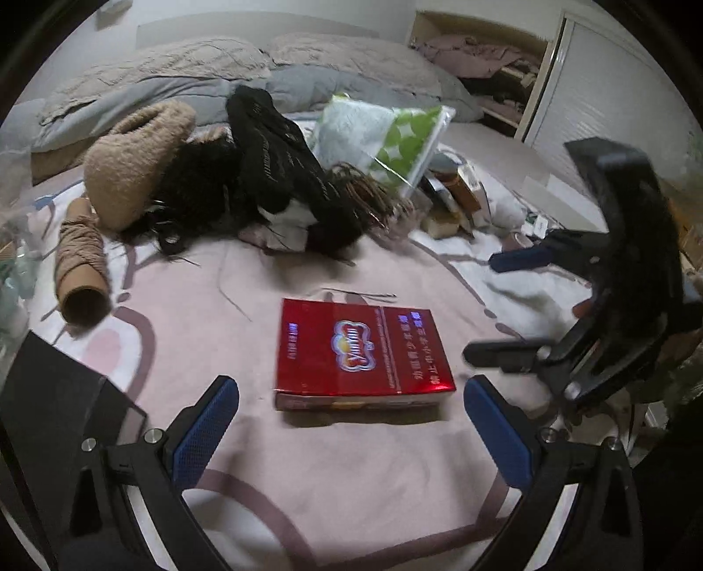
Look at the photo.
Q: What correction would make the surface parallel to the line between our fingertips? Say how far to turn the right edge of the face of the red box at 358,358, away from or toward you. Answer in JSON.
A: {"turn": "toward", "degrees": 10}
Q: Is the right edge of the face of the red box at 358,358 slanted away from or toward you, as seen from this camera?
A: Away
